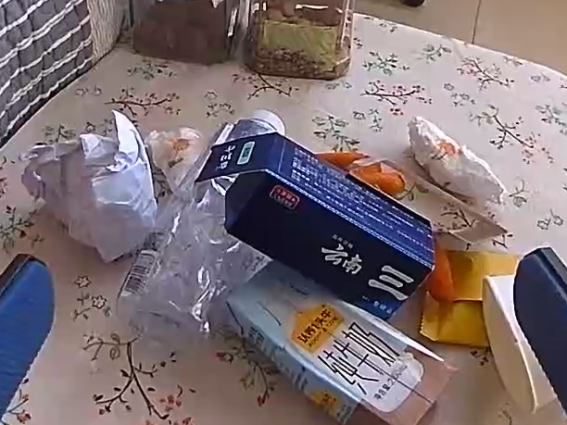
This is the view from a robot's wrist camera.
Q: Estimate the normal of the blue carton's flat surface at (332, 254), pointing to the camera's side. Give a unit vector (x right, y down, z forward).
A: [-0.02, 0.36, -0.93]
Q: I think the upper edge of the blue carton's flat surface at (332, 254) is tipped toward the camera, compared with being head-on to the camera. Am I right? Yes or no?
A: yes
